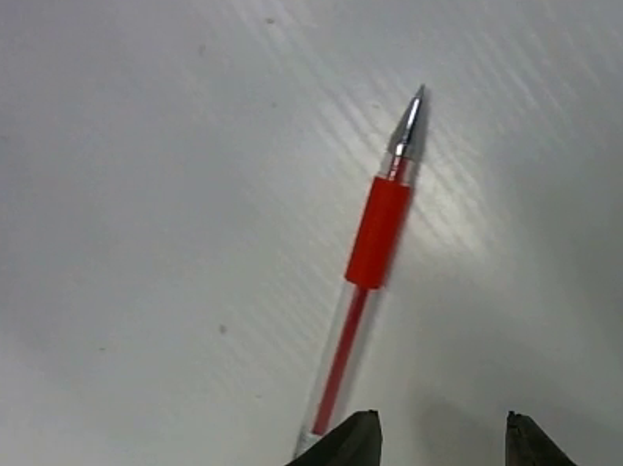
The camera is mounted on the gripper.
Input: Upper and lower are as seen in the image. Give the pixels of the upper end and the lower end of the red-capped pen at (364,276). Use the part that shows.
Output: (423,85) and (309,459)
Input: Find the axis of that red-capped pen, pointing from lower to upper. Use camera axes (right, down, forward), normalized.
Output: x=0.27, y=-0.94, z=-0.21
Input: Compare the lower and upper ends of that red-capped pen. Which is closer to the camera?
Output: the upper end
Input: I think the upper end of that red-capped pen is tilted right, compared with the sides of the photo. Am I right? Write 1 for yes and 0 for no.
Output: 1
